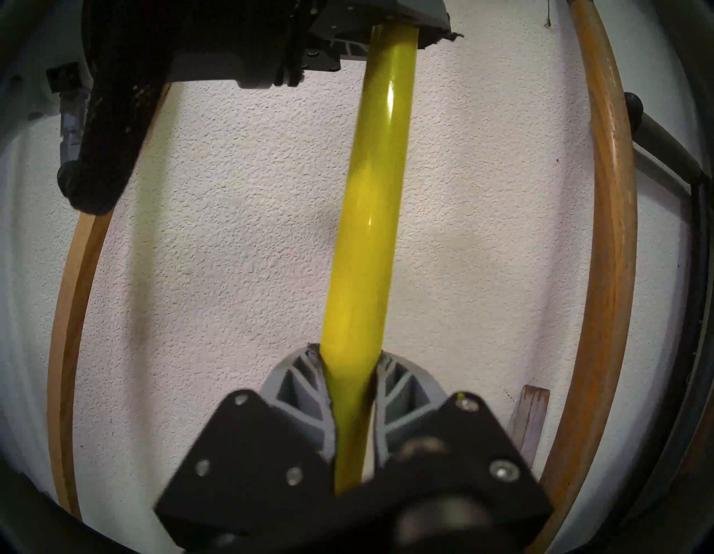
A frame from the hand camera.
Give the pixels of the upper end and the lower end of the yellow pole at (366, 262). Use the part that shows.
(391, 23) and (338, 493)
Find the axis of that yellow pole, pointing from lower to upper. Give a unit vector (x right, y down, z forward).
x=0.11, y=-0.99, z=0.02
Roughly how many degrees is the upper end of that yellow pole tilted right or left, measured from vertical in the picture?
6° right
